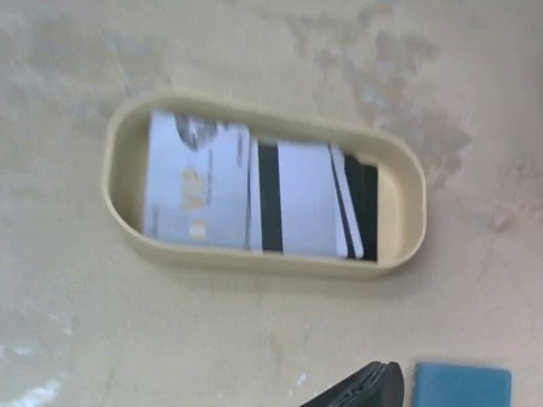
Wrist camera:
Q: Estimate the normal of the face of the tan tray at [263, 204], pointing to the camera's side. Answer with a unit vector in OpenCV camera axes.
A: (0.23, -0.36, -0.91)
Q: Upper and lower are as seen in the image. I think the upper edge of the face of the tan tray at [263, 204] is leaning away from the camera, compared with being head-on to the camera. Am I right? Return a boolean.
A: True
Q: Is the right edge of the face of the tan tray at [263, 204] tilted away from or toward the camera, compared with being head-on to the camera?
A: Away
